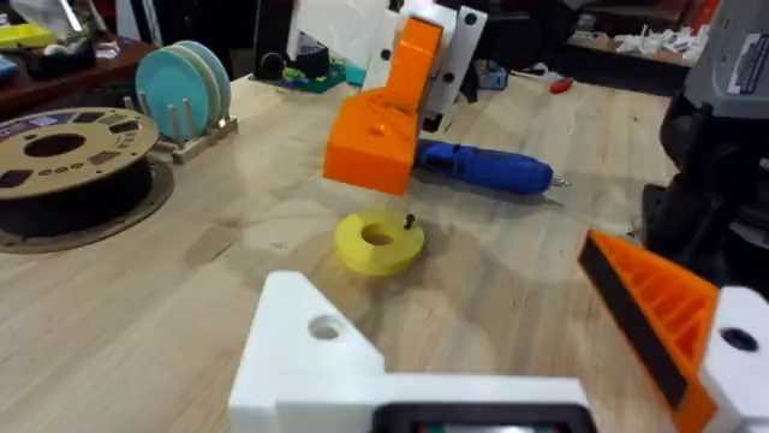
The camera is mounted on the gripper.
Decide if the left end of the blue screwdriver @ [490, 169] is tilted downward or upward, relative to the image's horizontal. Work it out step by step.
Ends: left [415, 153]; right [570, 186]
Result: upward
